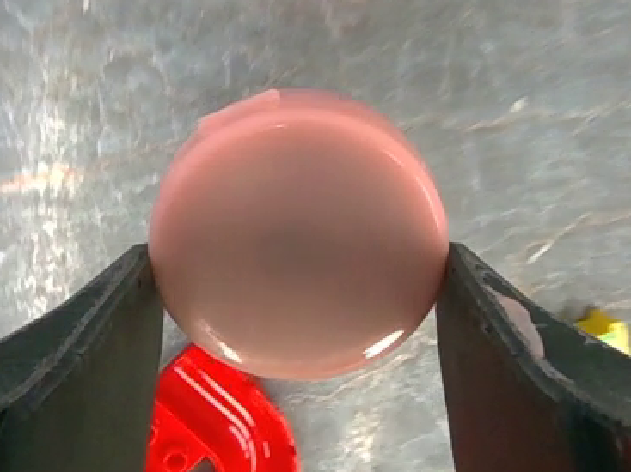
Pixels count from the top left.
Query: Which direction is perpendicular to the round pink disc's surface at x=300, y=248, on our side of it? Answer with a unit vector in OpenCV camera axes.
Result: (0.04, 0.33, -0.94)
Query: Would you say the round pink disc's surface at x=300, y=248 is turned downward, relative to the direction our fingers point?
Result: No.
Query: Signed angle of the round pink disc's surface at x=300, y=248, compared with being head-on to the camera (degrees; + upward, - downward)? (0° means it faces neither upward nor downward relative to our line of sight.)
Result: -20
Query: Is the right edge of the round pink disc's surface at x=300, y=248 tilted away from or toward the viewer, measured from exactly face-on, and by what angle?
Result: Away from the viewer by 1 degree.
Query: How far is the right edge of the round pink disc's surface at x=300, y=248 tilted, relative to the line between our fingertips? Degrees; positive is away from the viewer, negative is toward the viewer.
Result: 2
